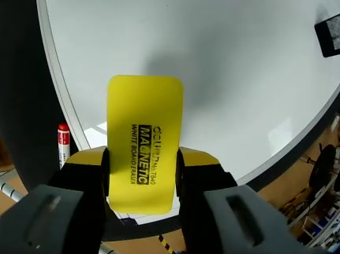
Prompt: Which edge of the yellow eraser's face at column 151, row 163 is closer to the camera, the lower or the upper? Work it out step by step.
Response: Normal (right, down, forward): x=0.15, y=0.20, z=-0.97
Result: The upper edge

